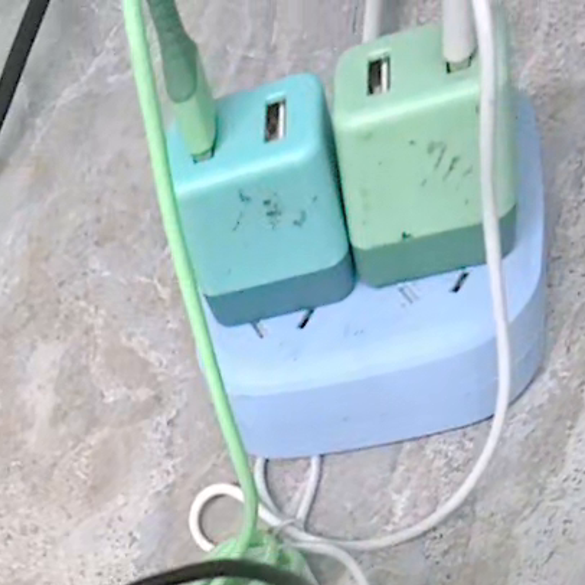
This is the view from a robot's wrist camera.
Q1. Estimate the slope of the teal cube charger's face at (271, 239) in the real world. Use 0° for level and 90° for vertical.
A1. 89 degrees

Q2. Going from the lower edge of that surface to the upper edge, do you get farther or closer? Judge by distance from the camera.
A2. Closer

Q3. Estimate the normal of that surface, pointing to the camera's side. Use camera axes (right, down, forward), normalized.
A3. [-0.01, 0.68, -0.73]

